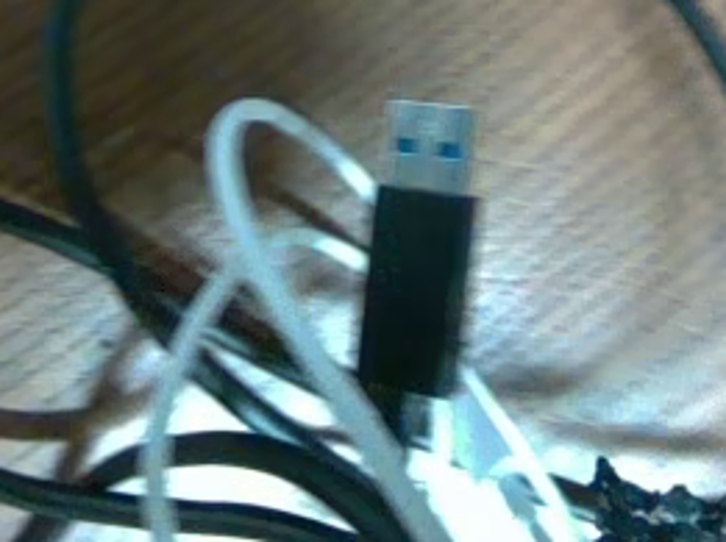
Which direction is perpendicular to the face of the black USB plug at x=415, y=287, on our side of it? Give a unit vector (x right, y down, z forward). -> [-0.16, 0.29, -0.94]
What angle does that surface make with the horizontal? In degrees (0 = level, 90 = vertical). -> 24 deg
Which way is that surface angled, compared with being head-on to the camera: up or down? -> down
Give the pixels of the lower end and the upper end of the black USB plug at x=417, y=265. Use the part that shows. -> x=400, y=437 and x=432, y=103
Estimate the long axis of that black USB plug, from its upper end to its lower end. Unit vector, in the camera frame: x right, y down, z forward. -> [-0.09, 0.95, 0.28]
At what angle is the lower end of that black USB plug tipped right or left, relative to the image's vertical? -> 5 deg left
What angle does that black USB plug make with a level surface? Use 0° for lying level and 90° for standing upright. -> 4 deg
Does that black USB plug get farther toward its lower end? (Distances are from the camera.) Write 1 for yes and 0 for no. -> 1
